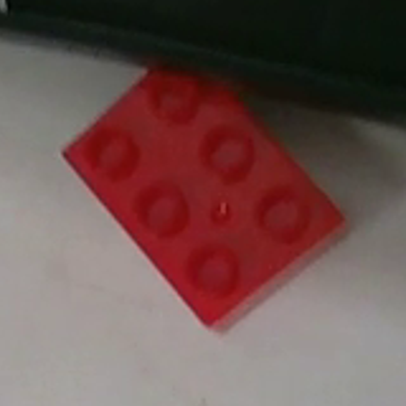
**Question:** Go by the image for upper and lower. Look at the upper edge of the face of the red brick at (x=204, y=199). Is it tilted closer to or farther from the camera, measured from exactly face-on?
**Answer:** Farther.

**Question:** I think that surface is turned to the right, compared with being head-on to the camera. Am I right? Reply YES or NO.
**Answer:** NO

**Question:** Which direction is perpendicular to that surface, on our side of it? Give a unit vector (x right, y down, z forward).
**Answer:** x=-0.16, y=-0.16, z=-0.97

